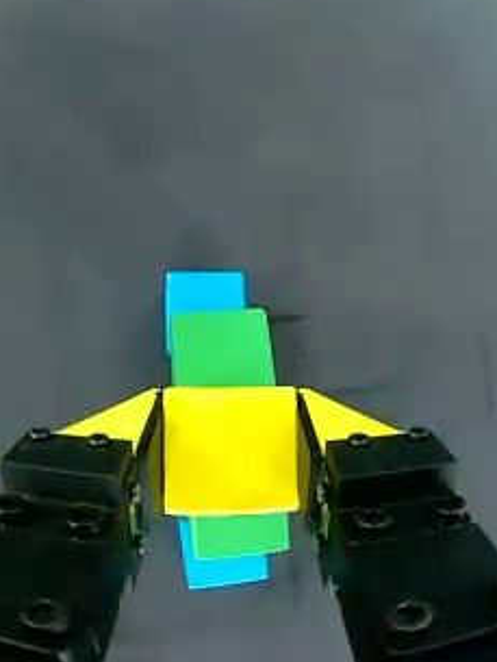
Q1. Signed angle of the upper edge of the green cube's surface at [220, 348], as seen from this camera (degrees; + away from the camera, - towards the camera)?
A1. 7

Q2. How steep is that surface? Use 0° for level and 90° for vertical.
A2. 3°

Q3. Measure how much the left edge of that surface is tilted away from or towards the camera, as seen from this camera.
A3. 3° towards the camera

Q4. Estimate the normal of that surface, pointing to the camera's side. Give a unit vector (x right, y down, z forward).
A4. (0.11, -0.17, -0.98)

